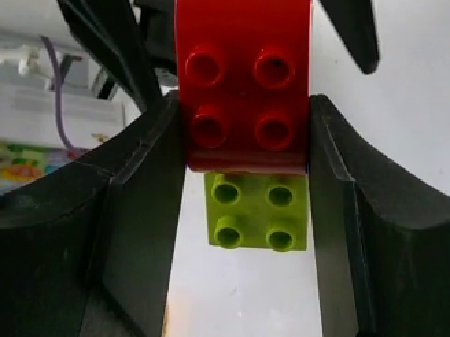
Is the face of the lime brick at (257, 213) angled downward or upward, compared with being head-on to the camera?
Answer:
downward
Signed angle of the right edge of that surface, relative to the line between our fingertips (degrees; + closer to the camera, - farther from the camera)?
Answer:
4
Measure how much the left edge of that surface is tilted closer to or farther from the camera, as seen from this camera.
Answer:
8 deg farther from the camera
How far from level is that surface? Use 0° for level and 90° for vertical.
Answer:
66 deg
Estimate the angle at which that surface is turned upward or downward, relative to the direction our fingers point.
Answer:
24 deg upward
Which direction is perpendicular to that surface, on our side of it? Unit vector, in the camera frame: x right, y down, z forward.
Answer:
x=-0.15, y=0.64, z=-0.75
